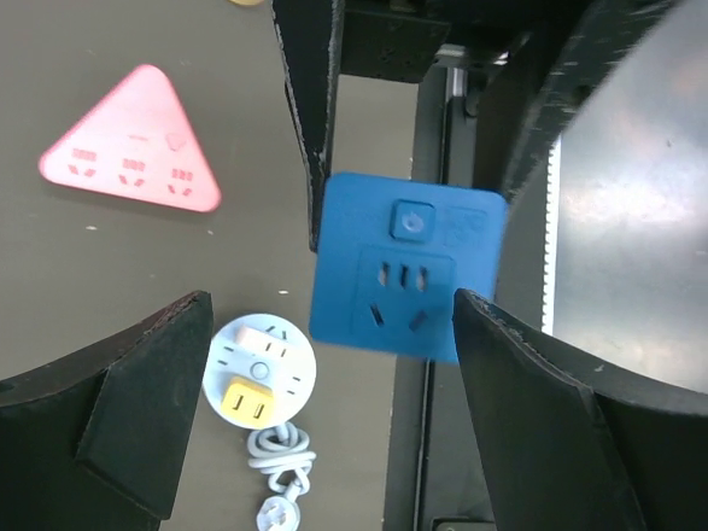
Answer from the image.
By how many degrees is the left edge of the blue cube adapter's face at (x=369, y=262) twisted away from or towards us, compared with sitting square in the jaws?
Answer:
3 degrees away from us.
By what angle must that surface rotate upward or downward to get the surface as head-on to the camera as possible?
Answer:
Turn it 6 degrees upward.
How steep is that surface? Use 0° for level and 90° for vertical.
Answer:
16 degrees.
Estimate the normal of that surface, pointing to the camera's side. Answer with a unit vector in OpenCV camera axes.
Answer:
[-0.01, 0.12, -0.99]
